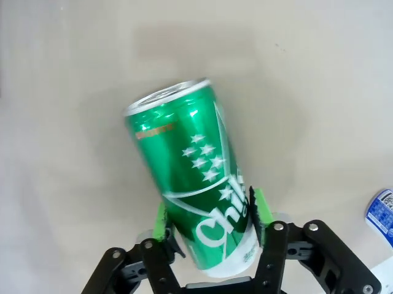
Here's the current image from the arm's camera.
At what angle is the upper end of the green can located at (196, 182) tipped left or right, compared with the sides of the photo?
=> 22 degrees left
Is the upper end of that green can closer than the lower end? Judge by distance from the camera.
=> yes
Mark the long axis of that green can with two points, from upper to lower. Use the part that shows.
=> (160, 90) and (234, 274)
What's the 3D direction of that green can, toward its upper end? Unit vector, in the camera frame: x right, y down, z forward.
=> x=-0.33, y=-0.89, z=-0.32
